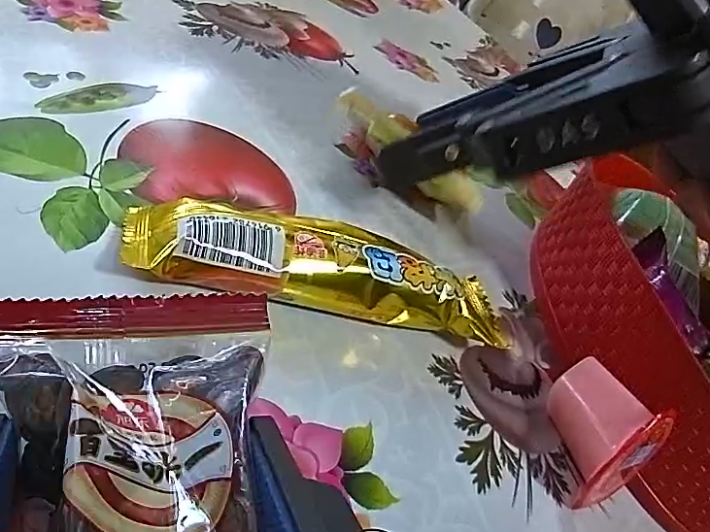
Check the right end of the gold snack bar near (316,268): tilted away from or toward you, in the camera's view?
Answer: away
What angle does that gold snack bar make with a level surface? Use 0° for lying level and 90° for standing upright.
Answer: 2°
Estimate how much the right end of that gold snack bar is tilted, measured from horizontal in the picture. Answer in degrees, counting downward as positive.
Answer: 13
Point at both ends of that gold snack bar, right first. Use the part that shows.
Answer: (509,316) and (120,223)
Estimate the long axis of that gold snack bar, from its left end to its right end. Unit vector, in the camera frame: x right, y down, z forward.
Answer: x=0.82, y=0.20, z=0.54
